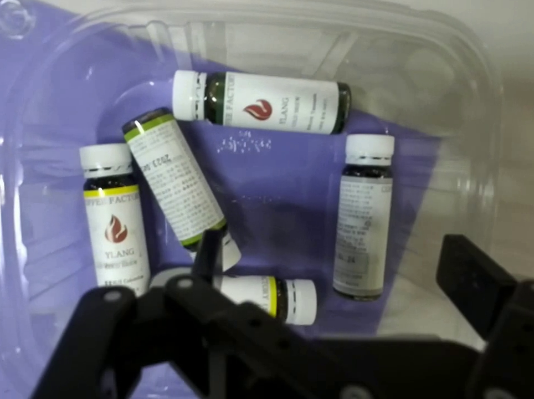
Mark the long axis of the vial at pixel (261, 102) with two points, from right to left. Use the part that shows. (350, 111) and (172, 93)
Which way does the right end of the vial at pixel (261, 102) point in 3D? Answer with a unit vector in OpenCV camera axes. (0.99, 0.09, 0.05)
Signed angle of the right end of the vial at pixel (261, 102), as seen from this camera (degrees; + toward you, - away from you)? -1
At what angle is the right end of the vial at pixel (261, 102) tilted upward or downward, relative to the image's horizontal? Down by 6°.
